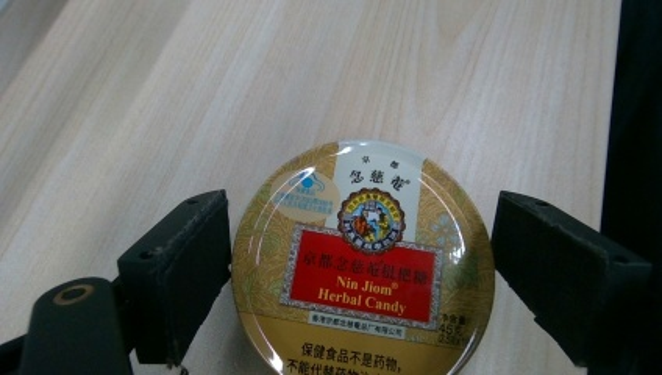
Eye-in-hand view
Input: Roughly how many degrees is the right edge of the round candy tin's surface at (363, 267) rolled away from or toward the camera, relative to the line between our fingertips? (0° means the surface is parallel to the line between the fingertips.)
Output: Away from the camera by 2°.
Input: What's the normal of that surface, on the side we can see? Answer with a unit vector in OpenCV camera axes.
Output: (0.04, -0.25, -0.97)
